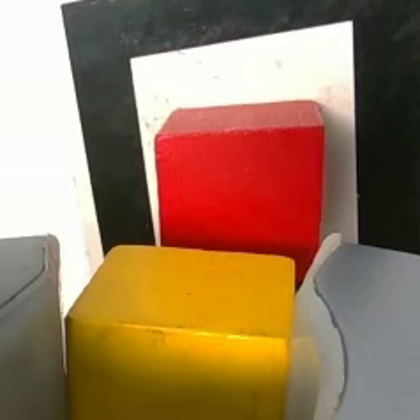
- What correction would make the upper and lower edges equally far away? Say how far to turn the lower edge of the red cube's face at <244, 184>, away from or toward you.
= Turn it 10 degrees toward me.
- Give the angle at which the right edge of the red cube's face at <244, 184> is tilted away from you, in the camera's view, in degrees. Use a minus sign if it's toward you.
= -3
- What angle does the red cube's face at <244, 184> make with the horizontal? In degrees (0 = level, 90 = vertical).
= 5 degrees.
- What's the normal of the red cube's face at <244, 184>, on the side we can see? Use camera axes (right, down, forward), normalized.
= [-0.09, 0.21, -0.97]
